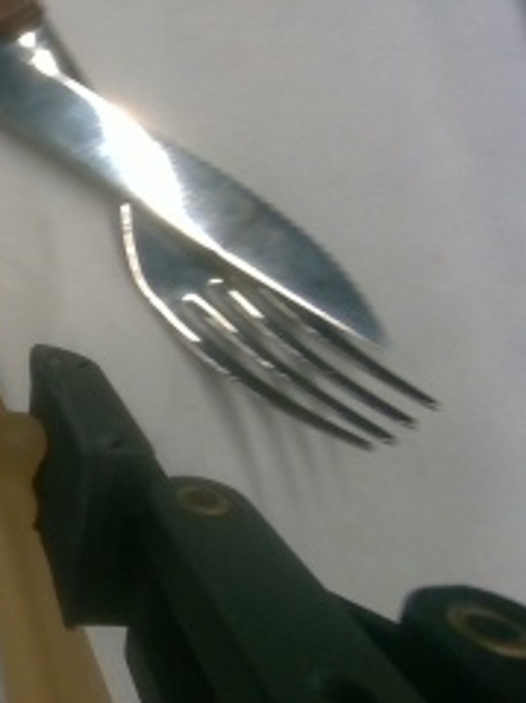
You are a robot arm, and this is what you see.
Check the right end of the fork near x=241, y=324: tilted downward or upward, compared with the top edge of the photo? downward
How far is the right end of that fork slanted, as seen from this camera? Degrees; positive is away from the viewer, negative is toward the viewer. 14
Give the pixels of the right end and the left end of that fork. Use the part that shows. x=399, y=440 and x=106, y=226
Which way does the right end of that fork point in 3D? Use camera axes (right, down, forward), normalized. (0.74, 0.61, 0.27)
